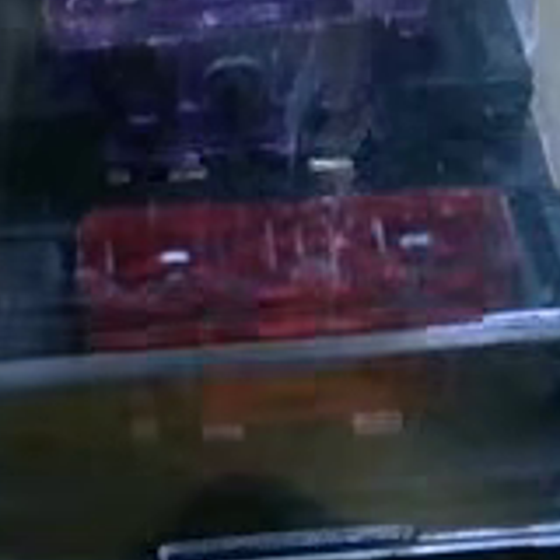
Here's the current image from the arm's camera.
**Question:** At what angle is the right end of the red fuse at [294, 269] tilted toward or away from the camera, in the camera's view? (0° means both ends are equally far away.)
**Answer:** away by 5°

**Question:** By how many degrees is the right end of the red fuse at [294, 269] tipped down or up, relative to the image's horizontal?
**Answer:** up by 4°

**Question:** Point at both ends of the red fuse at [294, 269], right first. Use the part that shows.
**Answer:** [519, 255] and [77, 283]

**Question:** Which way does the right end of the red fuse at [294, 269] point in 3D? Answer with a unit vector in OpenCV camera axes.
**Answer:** x=1.00, y=-0.06, z=0.07

